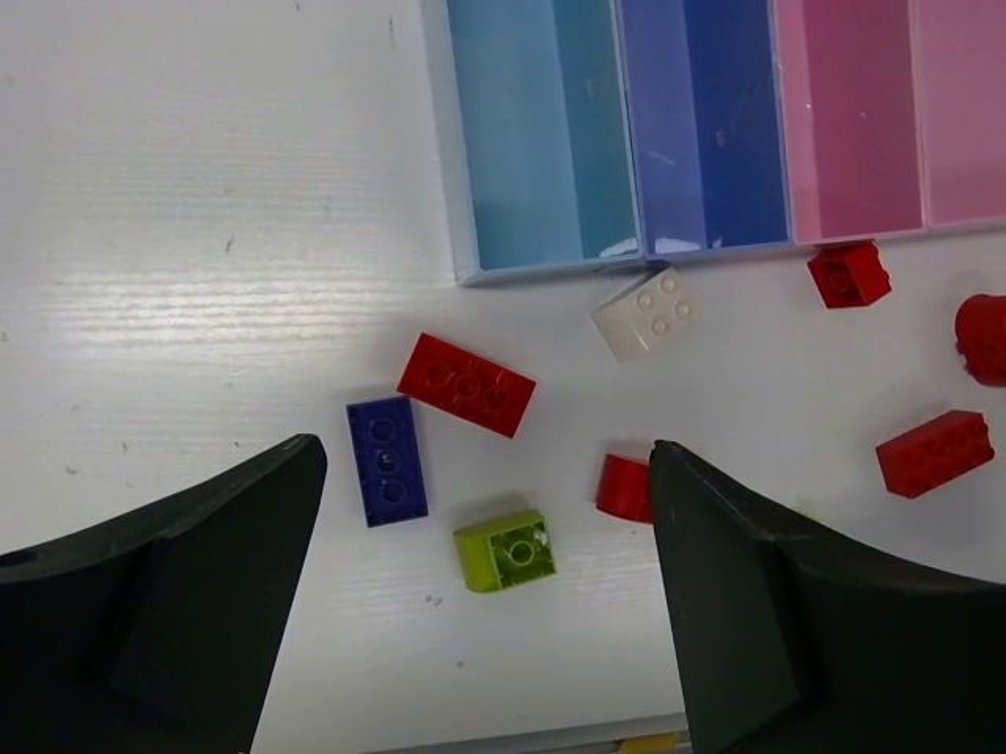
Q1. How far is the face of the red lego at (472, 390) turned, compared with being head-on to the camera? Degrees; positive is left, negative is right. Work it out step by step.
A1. Normal (right, down, forward): (0.19, 0.08, -0.98)
Result: -8

